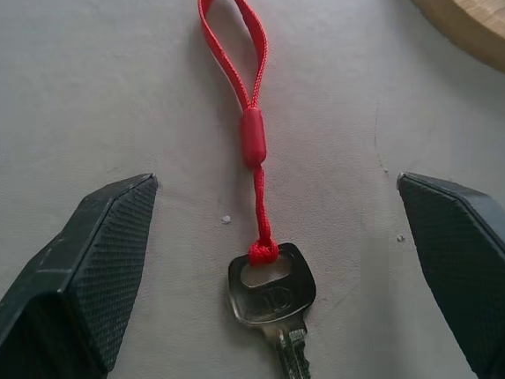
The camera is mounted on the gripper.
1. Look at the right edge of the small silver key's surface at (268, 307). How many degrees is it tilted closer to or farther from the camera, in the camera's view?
Farther by 9 degrees.
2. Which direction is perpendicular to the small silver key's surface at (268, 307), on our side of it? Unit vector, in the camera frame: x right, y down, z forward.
[0.12, -0.28, -0.95]
